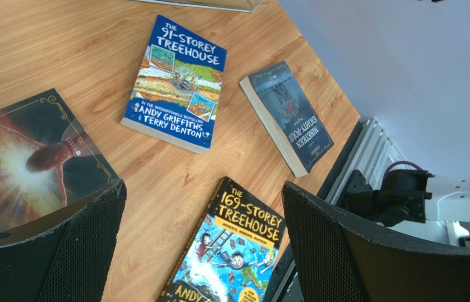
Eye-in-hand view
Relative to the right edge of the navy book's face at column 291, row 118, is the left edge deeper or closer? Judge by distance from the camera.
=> closer
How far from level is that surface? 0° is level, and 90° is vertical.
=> 4°
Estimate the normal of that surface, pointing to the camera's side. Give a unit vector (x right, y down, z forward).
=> x=0.63, y=-0.31, z=-0.72
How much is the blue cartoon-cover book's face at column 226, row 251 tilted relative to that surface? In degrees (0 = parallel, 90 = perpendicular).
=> 8°
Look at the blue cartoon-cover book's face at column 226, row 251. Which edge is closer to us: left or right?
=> left
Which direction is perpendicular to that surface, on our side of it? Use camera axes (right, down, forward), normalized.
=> x=0.51, y=-0.35, z=-0.79
